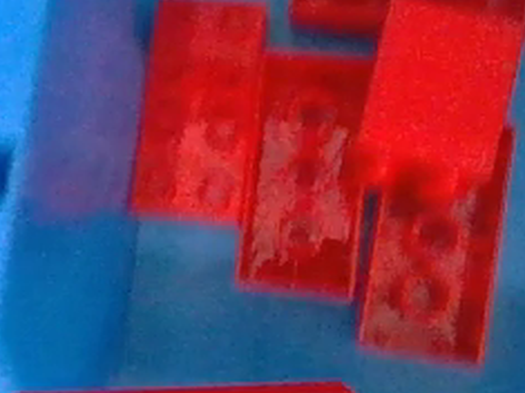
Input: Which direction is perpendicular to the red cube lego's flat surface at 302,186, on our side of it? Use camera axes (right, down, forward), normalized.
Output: [-0.08, -0.06, -0.99]
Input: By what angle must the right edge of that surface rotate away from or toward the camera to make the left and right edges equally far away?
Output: Turn it away from the camera by 2°
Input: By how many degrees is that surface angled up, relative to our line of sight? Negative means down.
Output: 4
